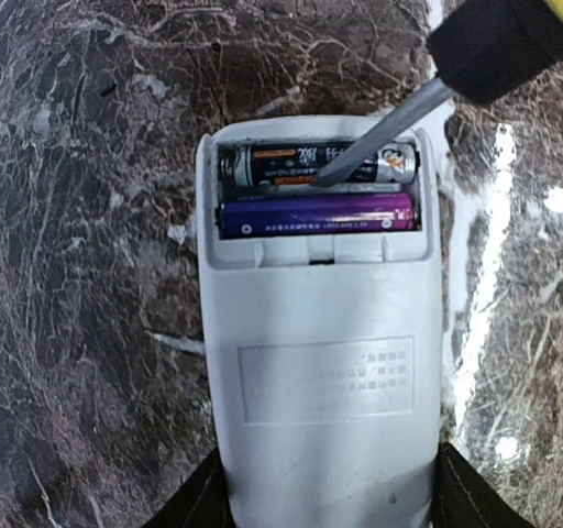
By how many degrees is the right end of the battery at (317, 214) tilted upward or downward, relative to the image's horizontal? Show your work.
Ends: right (415, 213); left (219, 218)
Result: up by 2°
